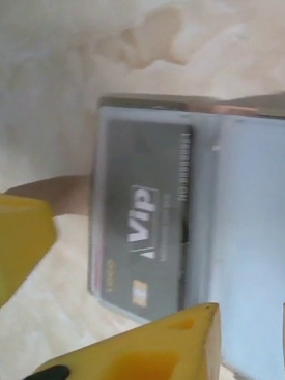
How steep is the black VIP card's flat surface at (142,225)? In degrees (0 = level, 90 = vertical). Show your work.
Normal (right, down, forward): [-0.75, 0.07, -0.65]
Up: [-0.74, 0.08, -0.66]
Result: 1 degree.
